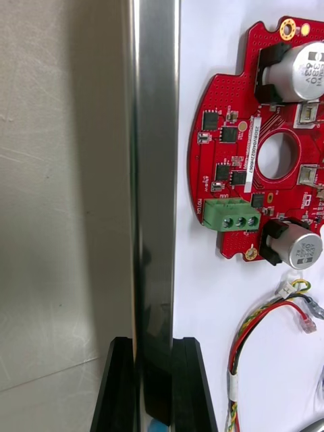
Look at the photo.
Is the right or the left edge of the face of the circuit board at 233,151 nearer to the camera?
Left.
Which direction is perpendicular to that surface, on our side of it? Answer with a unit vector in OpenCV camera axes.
x=0.26, y=0.31, z=-0.92
